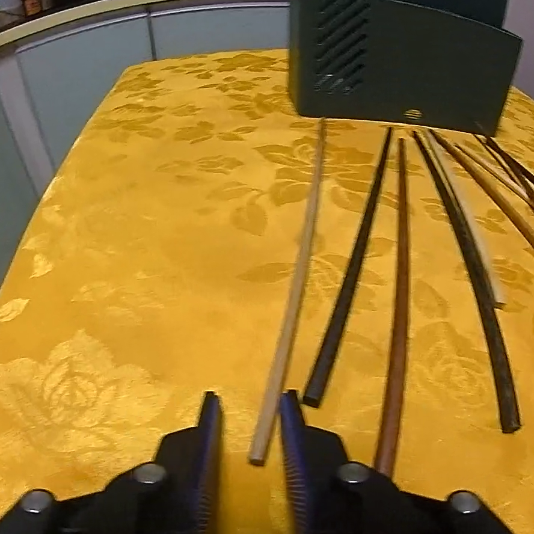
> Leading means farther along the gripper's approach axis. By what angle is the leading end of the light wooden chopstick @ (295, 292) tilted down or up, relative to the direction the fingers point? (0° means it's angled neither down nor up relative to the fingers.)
39 degrees up
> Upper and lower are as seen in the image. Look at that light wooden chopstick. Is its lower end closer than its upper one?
Yes
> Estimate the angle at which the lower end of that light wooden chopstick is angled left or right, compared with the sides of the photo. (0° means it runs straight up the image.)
12 degrees left
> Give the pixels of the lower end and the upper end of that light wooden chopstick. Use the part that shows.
(256, 464) and (327, 119)
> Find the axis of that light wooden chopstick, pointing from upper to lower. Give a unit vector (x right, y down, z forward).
x=-0.20, y=0.70, z=-0.68
